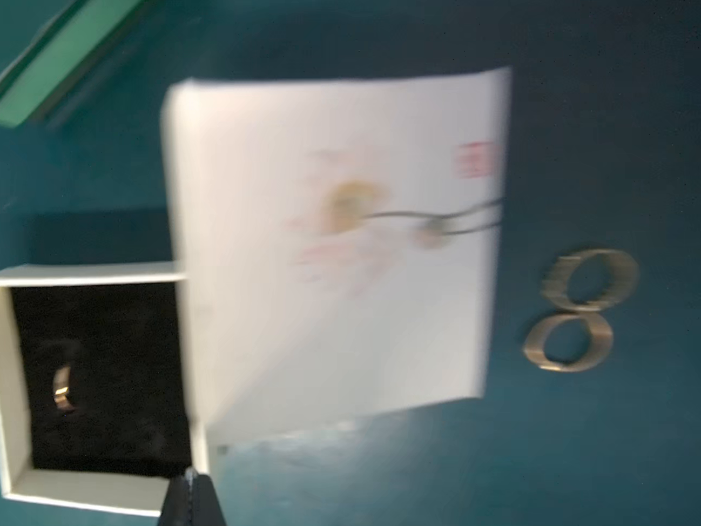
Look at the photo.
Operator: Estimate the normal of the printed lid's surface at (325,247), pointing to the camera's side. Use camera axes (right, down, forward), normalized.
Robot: [0.57, 0.08, -0.82]
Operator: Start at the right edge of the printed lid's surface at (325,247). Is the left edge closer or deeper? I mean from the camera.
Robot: Closer
